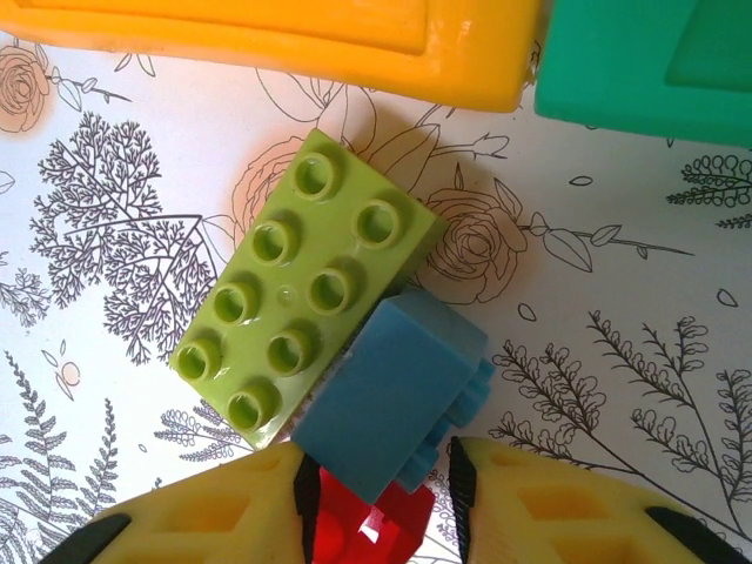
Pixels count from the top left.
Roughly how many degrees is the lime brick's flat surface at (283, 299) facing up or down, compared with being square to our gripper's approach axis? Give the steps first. Normal (right, down, forward): (-0.30, 0.04, -0.95)
Fingers: (0.00, -0.42, 0.91)
Result: 23 degrees up
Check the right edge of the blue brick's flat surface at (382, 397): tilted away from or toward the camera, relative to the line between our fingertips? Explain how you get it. Normal (right, down, forward): (-0.22, 0.03, -0.97)
Line between the fingertips: (1.00, -0.02, -0.01)
Result: toward the camera
